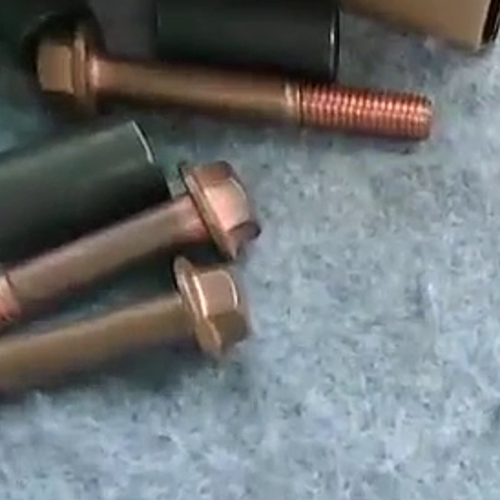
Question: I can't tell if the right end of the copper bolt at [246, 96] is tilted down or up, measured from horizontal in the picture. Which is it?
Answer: Down

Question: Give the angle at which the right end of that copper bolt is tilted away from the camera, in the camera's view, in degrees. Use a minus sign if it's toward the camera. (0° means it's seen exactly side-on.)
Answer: -1

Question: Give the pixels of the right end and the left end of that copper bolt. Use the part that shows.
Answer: [431, 123] and [37, 66]

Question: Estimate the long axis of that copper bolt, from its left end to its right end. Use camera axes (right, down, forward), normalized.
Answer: x=1.00, y=0.07, z=-0.01

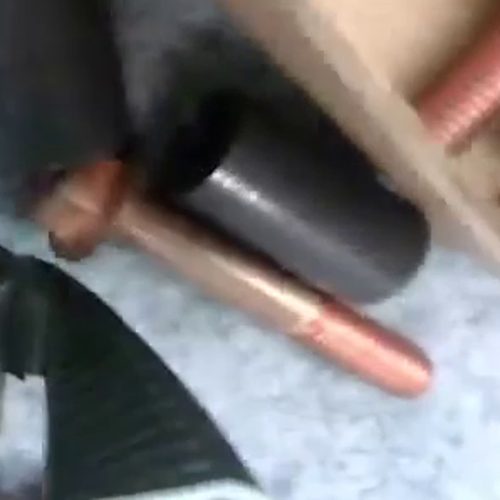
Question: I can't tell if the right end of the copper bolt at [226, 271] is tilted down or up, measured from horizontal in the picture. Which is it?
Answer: Down

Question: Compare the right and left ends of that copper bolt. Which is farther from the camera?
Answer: Right

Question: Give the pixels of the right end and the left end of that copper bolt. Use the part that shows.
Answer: [430, 383] and [55, 176]

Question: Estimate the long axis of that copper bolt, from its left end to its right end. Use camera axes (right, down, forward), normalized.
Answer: x=0.77, y=0.43, z=0.47

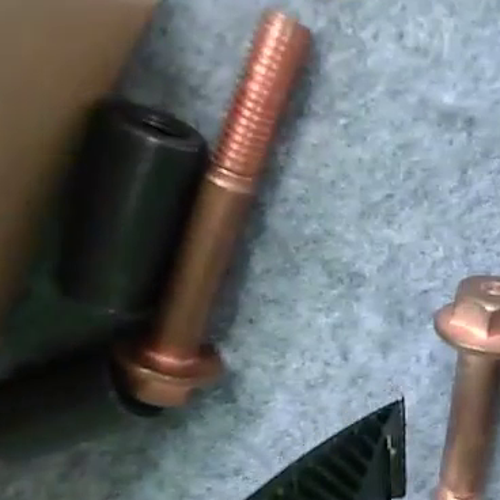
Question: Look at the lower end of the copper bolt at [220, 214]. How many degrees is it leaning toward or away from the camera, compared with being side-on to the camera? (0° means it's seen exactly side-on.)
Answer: Away by 23 degrees

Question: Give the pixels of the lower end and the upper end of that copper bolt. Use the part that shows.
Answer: [153, 405] and [288, 17]

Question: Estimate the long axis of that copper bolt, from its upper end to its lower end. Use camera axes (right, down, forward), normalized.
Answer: x=-0.33, y=0.86, z=0.38

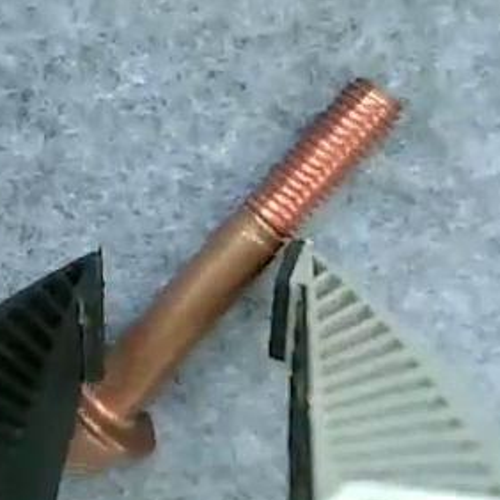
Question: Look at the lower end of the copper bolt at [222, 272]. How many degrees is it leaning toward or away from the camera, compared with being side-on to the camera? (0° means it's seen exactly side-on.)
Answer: Away by 14 degrees

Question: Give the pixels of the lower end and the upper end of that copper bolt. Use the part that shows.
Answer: [62, 463] and [377, 87]

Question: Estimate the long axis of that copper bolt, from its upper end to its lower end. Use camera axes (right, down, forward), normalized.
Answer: x=-0.63, y=0.75, z=0.17

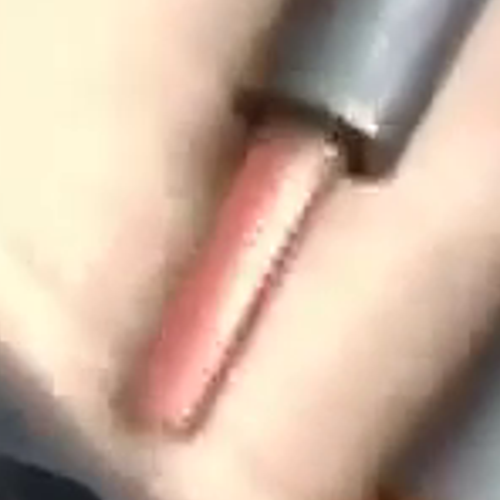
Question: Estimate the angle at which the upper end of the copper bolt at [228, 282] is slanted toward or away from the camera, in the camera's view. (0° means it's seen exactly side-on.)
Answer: Away by 12 degrees

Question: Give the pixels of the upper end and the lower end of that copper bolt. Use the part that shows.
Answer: [311, 126] and [149, 432]

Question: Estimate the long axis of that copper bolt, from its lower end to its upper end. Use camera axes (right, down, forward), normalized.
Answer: x=0.45, y=-0.86, z=0.23

